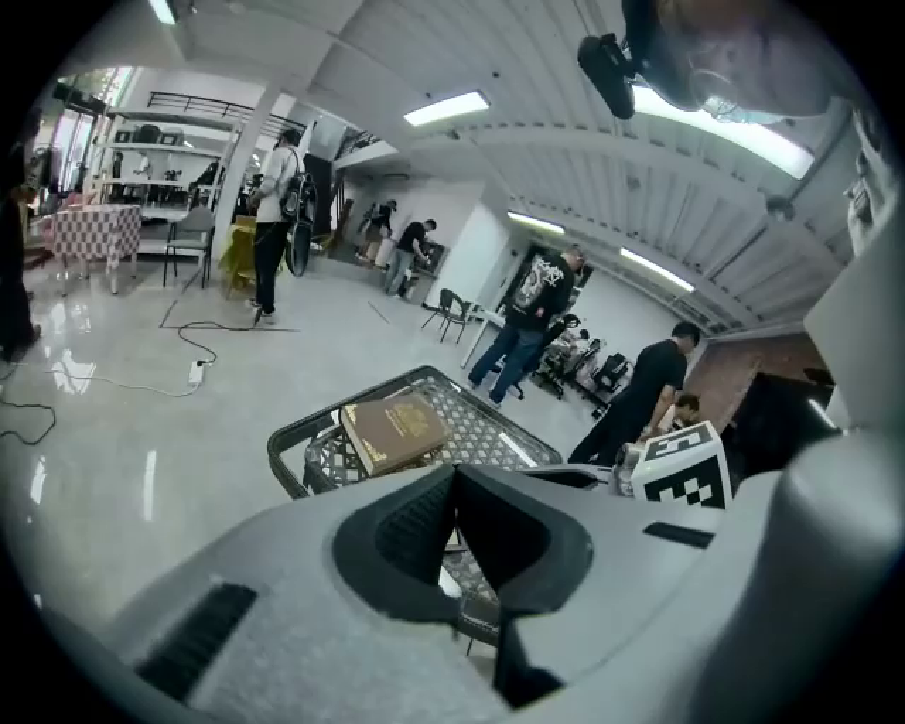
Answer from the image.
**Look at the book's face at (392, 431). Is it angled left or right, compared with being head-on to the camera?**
Right

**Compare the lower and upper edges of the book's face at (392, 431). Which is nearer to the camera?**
Lower

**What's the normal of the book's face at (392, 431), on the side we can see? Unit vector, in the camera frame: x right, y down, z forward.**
(0.44, -0.81, -0.39)

